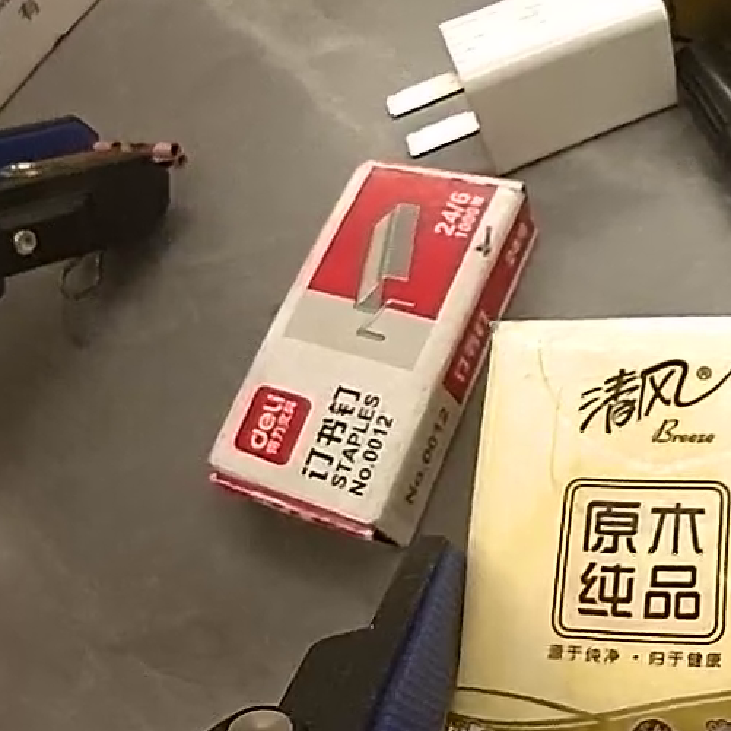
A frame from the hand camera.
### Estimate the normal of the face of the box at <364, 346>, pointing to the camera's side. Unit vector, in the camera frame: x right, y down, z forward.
(-0.38, -0.43, -0.82)

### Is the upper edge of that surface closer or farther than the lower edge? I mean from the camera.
Farther

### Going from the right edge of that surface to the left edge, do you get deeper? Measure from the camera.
Yes

